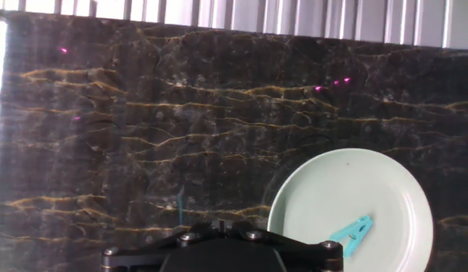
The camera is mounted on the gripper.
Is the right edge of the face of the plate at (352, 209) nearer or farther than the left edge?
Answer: farther
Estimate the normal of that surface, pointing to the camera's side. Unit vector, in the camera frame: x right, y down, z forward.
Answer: (0.09, 0.02, -1.00)
